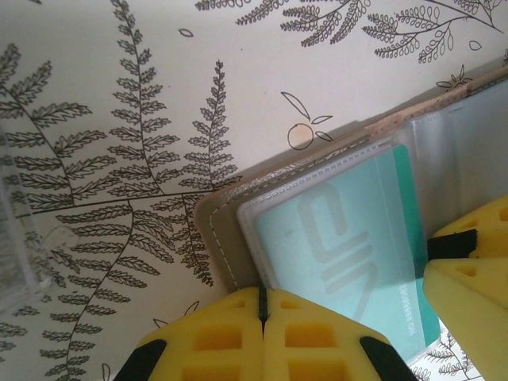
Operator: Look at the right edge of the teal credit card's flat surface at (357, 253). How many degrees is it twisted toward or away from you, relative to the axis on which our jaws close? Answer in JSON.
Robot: {"direction": "away", "degrees": 20}
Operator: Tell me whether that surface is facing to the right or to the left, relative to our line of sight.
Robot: Right
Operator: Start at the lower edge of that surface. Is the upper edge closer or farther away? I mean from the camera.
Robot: Closer
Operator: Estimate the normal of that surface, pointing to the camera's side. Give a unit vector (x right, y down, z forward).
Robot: x=0.32, y=0.21, z=-0.92
